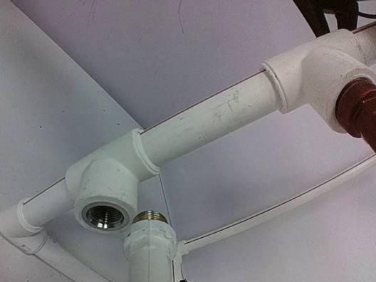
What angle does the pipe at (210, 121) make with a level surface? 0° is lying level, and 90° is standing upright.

87°

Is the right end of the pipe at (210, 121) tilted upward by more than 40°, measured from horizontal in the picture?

No

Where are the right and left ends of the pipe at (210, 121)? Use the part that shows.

(276, 90) and (146, 153)

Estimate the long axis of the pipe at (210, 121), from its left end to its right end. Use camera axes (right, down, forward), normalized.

[0.89, -0.44, -0.10]

